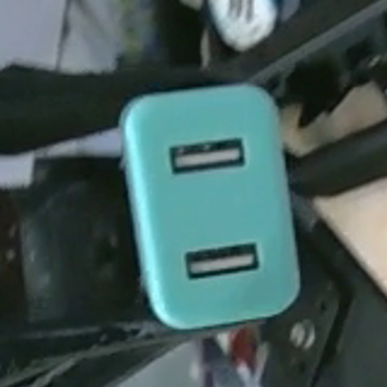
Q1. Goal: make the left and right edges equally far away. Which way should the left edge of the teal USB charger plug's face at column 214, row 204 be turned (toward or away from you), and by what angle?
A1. 0°

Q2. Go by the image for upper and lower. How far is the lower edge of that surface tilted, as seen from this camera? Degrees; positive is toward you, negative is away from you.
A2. -3

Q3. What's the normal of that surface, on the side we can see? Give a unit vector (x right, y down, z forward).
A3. (-0.02, 0.05, -1.00)

